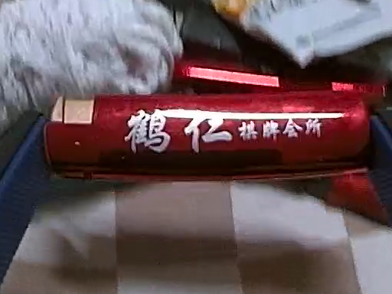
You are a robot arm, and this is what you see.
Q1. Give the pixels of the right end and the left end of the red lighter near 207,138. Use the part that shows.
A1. 370,133 and 45,132

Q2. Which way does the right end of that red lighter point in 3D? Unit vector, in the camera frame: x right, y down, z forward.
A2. [1.00, 0.01, -0.02]

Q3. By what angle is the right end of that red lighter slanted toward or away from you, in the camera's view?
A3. 0 degrees

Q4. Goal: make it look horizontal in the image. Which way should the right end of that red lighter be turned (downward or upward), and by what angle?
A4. 0 degrees

